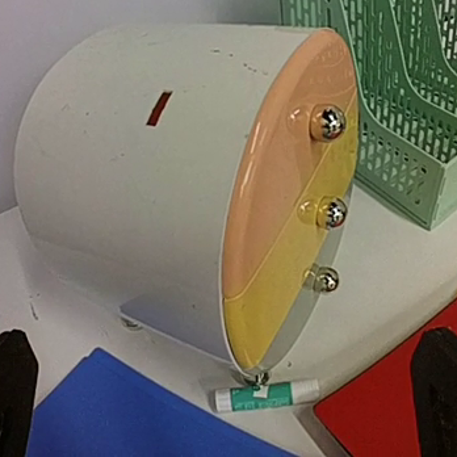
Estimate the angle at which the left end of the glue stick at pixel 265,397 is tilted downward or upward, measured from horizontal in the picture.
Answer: Downward by 7°
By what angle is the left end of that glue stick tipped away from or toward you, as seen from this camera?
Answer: Away from me by 2°
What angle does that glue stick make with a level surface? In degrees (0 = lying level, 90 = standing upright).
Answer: 1°
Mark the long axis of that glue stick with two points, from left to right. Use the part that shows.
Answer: 209,403 and 320,388
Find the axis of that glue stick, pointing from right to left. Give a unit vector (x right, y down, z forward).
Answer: x=-0.99, y=0.14, z=0.06
